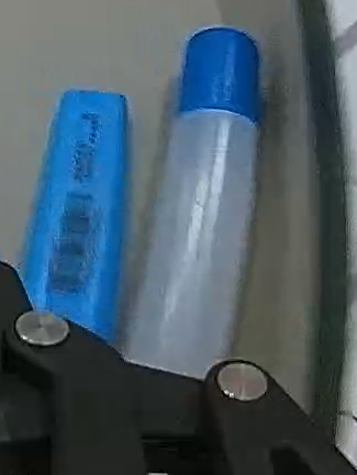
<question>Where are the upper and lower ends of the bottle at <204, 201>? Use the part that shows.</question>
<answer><222, 27> and <168, 372></answer>
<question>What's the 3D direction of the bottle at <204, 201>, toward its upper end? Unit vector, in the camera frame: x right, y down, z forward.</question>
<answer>x=0.15, y=-0.96, z=0.24</answer>
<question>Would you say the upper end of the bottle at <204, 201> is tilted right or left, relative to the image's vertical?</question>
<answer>Right.</answer>
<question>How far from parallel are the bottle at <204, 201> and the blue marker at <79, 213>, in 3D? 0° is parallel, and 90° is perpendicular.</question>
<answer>10 degrees.</answer>
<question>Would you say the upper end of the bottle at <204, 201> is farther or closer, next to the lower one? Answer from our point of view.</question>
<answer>Farther.</answer>
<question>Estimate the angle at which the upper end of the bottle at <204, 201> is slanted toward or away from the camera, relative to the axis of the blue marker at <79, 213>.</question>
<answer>8 degrees toward the camera.</answer>
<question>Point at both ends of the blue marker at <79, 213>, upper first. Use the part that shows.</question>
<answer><93, 90> and <59, 335></answer>
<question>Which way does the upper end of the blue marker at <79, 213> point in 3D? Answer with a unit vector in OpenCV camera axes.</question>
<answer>x=0.04, y=-0.93, z=0.37</answer>
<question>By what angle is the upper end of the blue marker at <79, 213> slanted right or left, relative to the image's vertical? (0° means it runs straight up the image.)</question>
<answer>8 degrees right.</answer>
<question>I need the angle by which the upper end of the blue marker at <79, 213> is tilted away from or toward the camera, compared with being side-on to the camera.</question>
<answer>24 degrees away from the camera.</answer>
